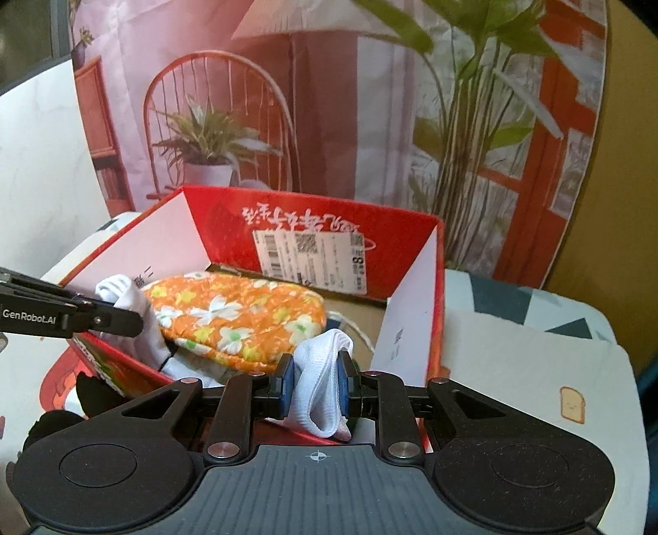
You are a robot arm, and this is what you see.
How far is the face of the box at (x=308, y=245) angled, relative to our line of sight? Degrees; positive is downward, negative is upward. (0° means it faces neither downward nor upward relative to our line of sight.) 30
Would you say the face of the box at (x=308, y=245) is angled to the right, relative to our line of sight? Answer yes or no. No
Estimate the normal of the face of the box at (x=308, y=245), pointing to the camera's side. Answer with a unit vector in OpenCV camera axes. x=-0.30, y=0.53, z=-0.80
